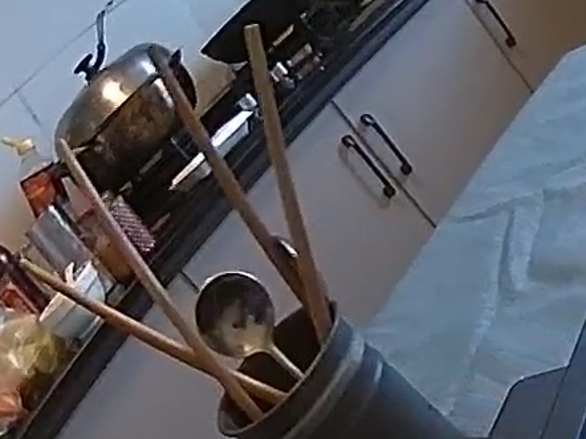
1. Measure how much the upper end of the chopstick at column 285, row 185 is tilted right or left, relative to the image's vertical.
left by 13°
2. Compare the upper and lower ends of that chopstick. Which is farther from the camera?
lower
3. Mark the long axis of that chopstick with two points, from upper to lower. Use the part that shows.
column 253, row 24 and column 330, row 344
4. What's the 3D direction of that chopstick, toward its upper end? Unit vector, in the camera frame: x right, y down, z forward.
[-0.24, -0.95, -0.20]
